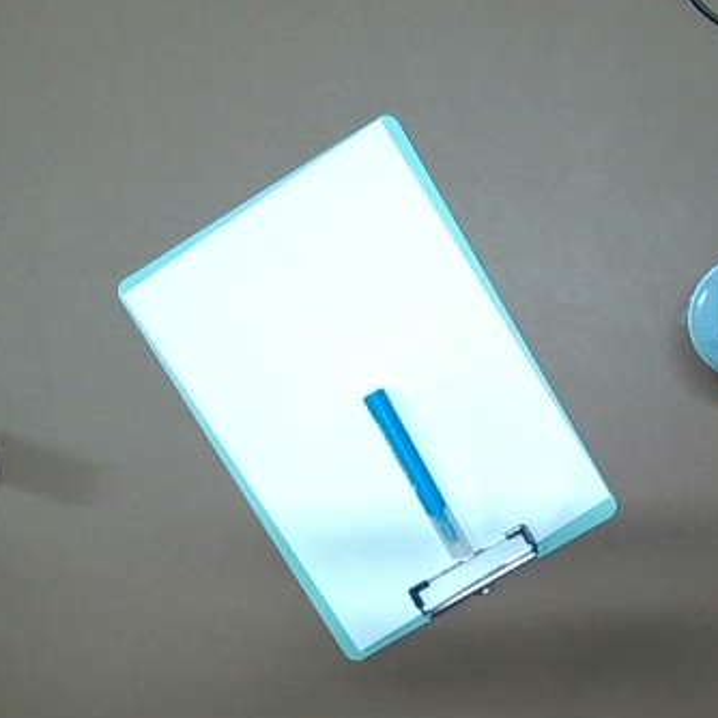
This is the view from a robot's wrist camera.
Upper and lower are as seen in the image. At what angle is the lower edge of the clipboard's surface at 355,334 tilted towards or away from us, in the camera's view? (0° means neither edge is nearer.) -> 4° towards
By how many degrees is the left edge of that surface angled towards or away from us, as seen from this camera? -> 9° away
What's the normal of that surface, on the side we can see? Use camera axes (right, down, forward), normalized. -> [-0.16, -0.04, -0.99]
